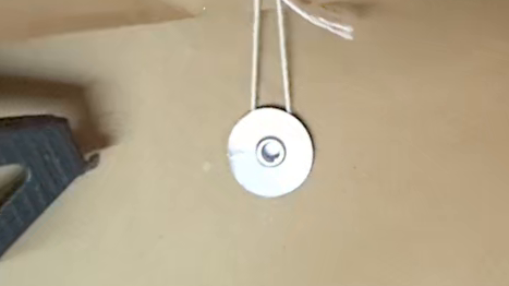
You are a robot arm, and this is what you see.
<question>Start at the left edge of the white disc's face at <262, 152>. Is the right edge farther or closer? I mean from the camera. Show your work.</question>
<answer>Normal (right, down, forward): (-0.19, 0.39, -0.90)
Result: closer</answer>
